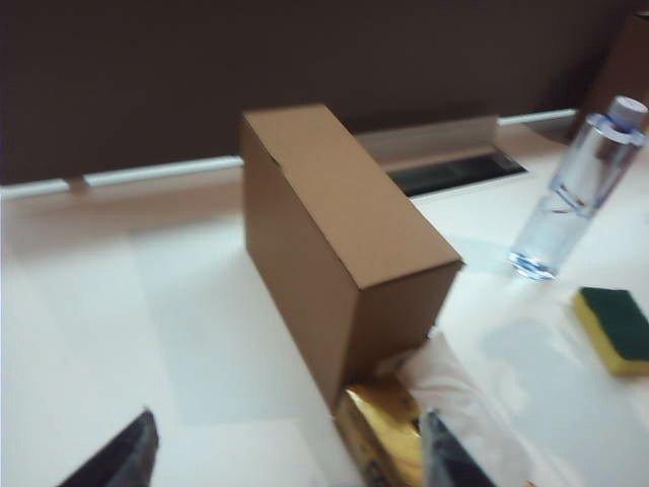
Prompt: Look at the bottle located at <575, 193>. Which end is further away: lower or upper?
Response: The lower end

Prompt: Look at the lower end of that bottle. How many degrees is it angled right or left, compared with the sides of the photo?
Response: Left by 32°

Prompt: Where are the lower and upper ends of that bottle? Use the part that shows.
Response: <523, 275> and <633, 100>

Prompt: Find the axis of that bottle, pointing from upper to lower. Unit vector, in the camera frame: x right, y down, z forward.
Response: (-0.13, 0.72, 0.68)

